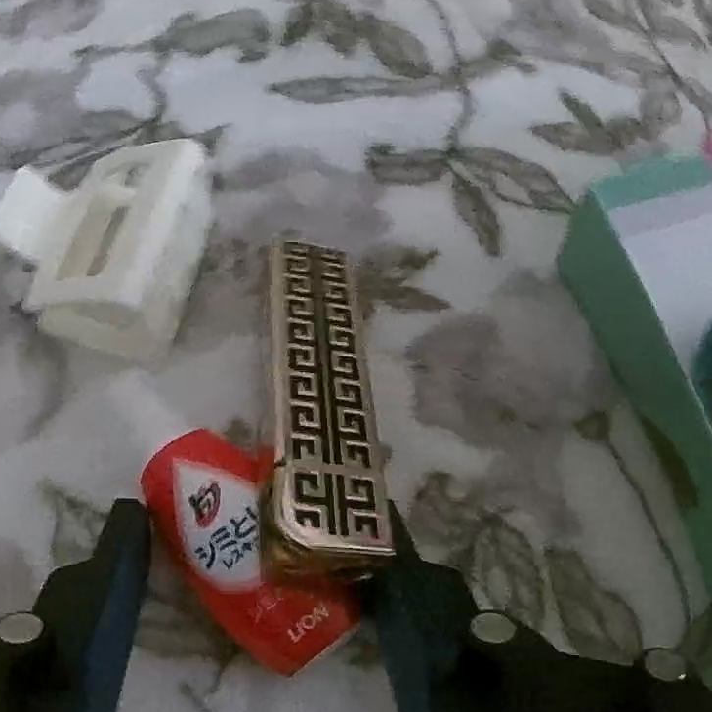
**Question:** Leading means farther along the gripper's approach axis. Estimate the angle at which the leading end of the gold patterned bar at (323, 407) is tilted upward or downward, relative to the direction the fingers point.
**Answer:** Upward by 36 degrees

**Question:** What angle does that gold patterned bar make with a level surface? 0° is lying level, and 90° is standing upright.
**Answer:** 12 degrees

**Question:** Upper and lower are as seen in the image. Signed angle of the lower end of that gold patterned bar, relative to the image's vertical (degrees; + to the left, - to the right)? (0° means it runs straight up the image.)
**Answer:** -5

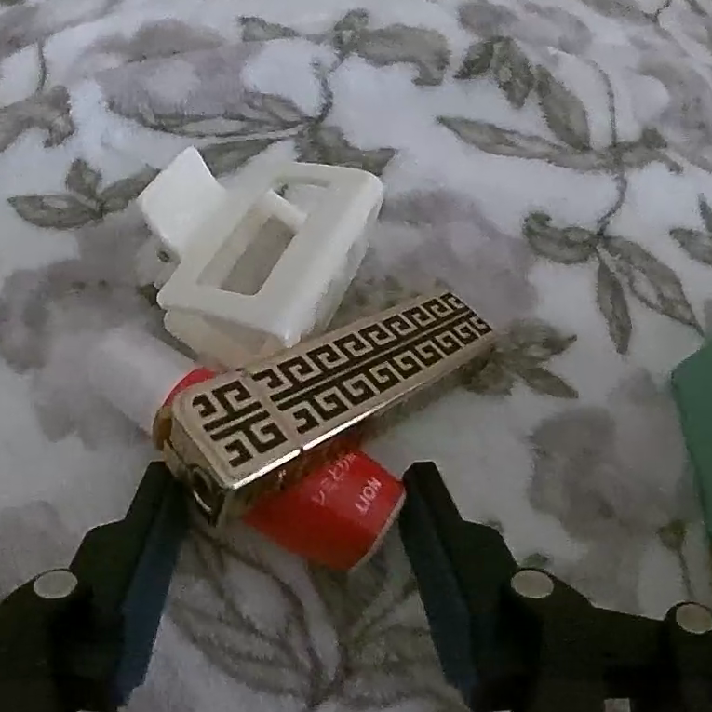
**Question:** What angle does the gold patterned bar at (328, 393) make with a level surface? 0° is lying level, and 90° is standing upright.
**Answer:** 21 degrees

